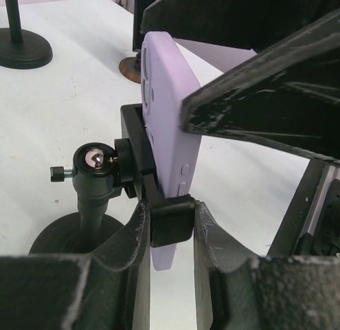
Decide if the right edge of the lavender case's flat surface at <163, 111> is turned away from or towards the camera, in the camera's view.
towards the camera
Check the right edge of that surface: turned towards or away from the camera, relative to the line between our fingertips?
towards the camera
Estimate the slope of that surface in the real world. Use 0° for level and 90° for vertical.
83 degrees
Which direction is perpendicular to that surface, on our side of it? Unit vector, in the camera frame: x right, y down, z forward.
[-0.96, 0.10, -0.27]
